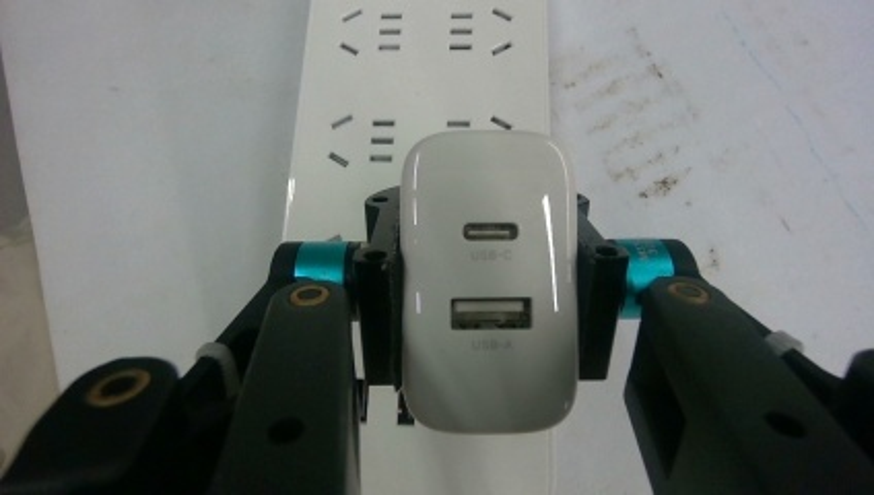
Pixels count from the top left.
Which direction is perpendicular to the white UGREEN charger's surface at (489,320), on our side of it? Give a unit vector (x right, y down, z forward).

(-0.04, -0.09, -1.00)

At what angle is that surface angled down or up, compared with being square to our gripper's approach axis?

up by 23°

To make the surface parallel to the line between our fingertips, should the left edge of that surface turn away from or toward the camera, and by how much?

turn it toward the camera by 3°

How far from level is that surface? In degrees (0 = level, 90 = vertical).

7°

